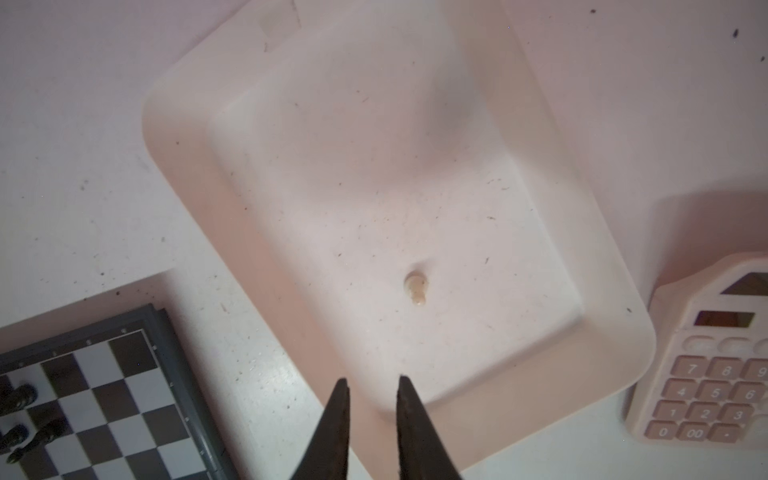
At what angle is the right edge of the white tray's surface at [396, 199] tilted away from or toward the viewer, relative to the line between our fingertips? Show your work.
Normal (right, down, forward): x=0.02, y=0.18, z=-0.98
Line between the fingertips: x=1.00, y=0.00, z=0.06
Result: 2 deg toward.
